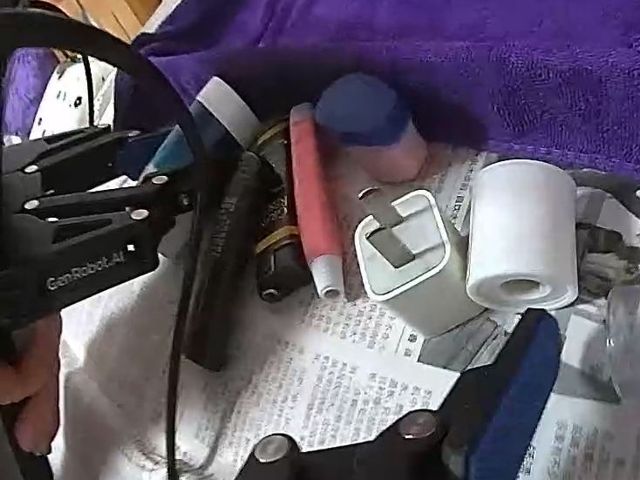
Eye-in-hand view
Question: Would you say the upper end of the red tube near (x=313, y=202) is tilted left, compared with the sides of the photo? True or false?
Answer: true

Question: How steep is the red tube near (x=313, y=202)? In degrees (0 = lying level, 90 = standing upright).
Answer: 3 degrees

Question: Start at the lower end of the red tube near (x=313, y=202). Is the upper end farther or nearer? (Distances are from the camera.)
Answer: farther

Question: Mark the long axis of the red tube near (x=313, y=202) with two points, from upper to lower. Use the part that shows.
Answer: (x=299, y=107) and (x=334, y=297)

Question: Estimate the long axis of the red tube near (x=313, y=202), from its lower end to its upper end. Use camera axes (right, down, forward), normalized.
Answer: (-0.18, -0.77, 0.61)

